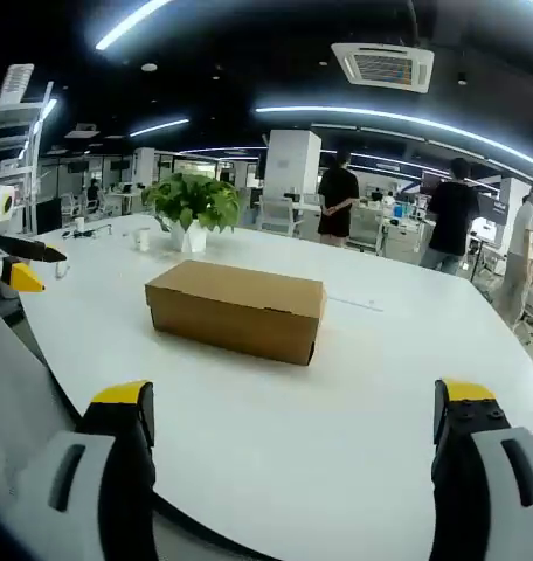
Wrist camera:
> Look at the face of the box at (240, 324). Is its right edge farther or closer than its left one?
closer
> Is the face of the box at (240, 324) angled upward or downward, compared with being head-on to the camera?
downward
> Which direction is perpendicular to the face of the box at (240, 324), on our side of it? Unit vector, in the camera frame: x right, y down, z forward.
(-0.25, 0.38, -0.89)
